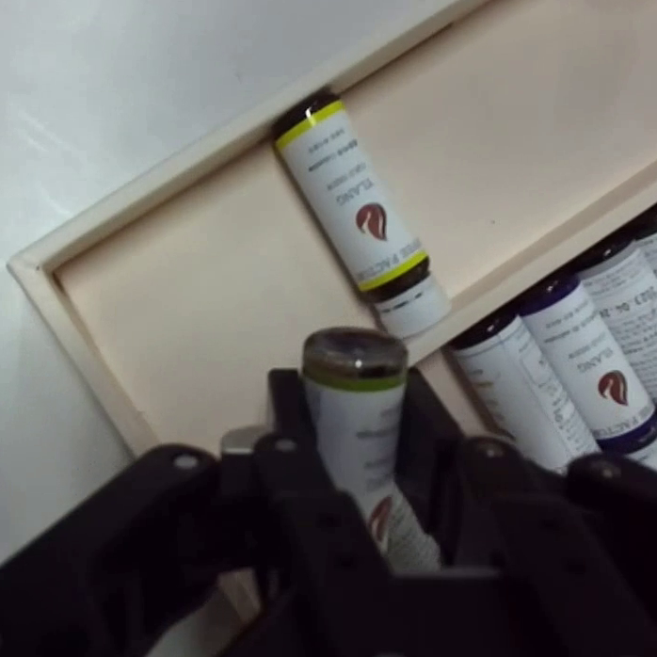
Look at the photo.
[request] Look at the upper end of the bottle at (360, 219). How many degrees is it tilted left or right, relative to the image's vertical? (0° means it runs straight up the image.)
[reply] left by 28 degrees
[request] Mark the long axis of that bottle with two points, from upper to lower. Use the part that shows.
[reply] (299, 104) and (420, 331)
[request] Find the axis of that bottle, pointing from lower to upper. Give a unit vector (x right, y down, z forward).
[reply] [-0.47, -0.86, -0.18]
